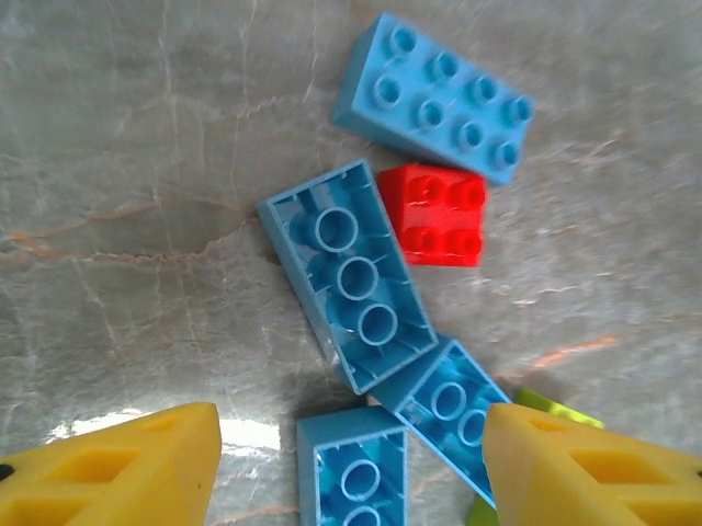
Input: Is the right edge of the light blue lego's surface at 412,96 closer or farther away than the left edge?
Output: Farther away.
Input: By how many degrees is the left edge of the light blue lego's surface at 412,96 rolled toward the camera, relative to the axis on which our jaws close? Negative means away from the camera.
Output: 22
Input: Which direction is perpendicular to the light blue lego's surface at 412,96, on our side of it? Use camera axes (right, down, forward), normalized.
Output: x=0.37, y=0.09, z=-0.92
